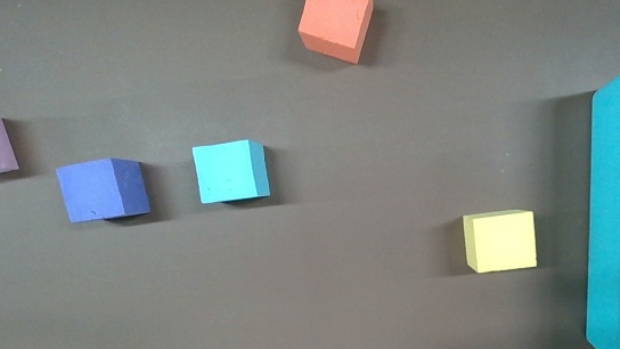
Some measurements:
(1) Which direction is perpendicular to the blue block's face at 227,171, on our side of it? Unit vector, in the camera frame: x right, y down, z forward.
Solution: (-0.17, -0.05, -0.98)
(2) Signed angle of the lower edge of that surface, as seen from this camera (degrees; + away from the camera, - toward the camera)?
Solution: -3
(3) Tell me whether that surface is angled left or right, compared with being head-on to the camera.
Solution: left
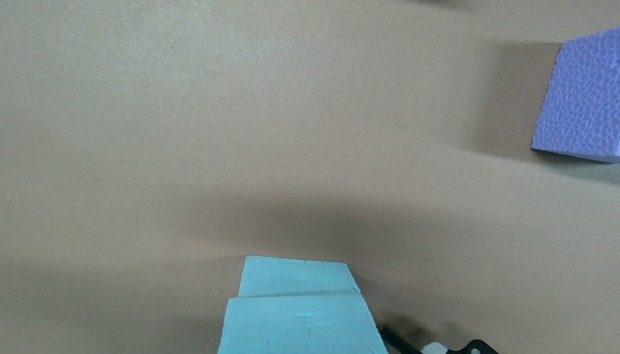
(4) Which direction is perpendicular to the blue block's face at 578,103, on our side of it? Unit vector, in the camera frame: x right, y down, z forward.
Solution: (-0.99, -0.09, -0.13)
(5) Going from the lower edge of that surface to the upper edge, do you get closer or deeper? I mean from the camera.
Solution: deeper
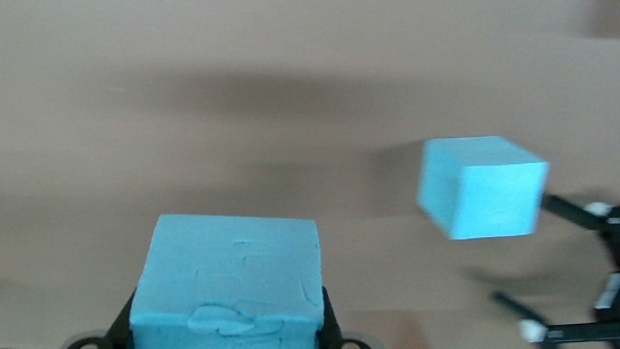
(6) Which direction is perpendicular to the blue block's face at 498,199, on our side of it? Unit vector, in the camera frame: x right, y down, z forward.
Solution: (0.17, 0.38, -0.91)
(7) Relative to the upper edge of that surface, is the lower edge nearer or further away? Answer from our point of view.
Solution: further away
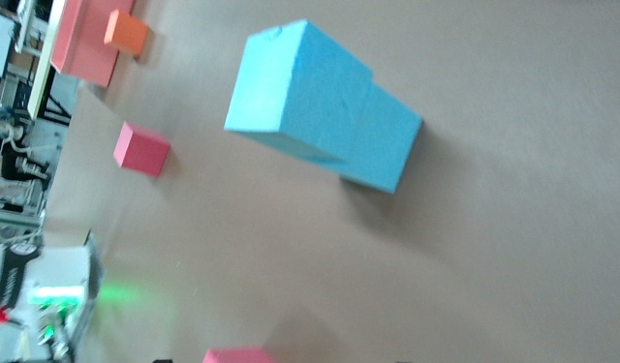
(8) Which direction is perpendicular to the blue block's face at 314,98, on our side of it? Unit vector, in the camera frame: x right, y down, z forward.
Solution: (0.62, 0.19, -0.76)
